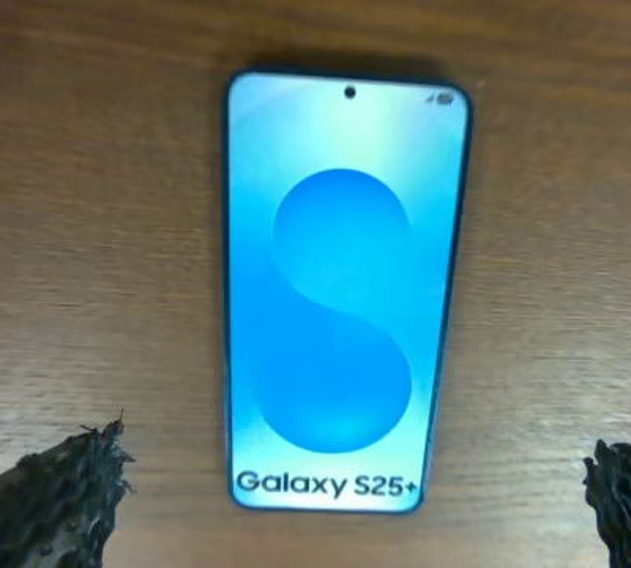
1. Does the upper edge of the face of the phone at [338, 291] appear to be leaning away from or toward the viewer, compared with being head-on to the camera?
toward
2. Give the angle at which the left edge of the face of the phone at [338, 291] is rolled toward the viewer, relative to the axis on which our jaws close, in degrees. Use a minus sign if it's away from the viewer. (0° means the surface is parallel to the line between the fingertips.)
2
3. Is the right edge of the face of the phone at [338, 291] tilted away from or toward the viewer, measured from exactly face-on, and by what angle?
toward by 1 deg
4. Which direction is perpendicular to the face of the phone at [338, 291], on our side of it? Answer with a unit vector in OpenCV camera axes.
[-0.05, 0.29, -0.95]
